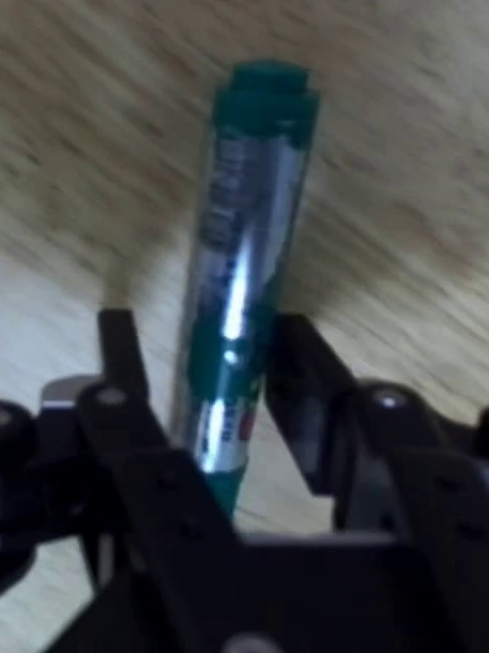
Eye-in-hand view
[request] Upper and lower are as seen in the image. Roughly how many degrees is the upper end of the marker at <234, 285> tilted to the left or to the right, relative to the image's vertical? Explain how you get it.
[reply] Ends: upper <271, 61>; lower <197, 507>
Result: right by 9 degrees
